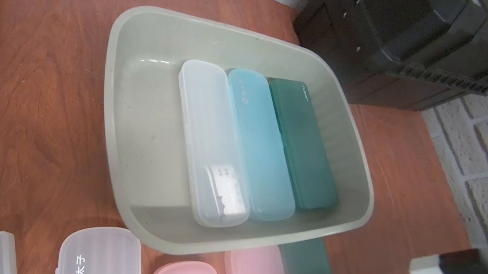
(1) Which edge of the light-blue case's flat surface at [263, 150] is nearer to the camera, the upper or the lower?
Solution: lower
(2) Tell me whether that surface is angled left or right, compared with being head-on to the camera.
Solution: right
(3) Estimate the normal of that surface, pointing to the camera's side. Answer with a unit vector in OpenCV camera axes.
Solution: (0.55, -0.38, -0.74)
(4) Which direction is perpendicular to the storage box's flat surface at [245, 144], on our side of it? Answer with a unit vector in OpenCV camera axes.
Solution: (0.49, -0.37, -0.79)
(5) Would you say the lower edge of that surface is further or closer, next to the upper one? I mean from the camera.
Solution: closer
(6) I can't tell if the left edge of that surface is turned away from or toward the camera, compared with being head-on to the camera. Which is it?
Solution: toward
